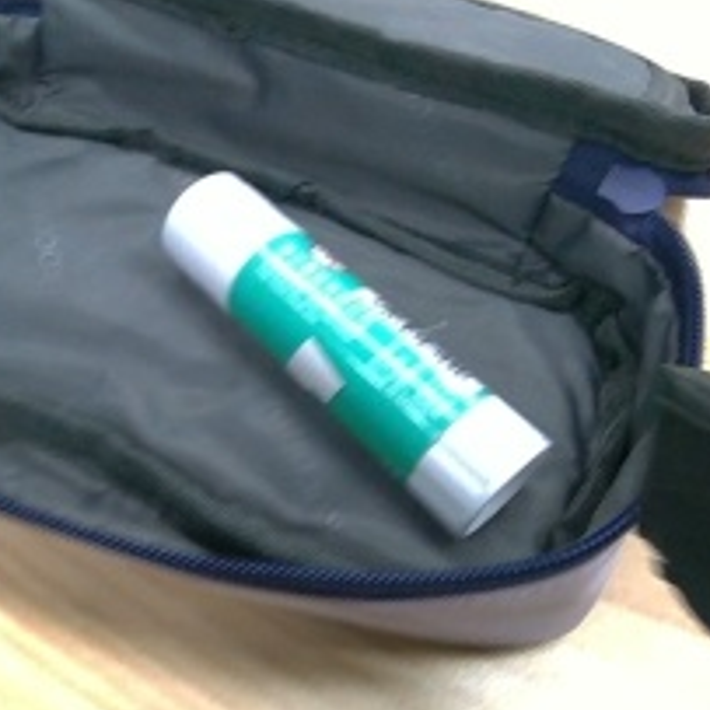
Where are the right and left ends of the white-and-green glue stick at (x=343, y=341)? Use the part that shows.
(x=512, y=494) and (x=181, y=195)
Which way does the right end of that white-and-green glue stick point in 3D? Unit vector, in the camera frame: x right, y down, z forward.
[0.69, 0.64, -0.33]
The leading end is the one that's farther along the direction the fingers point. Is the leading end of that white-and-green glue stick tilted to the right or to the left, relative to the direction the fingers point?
Left.
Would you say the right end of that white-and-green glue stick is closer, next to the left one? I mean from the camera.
Yes.
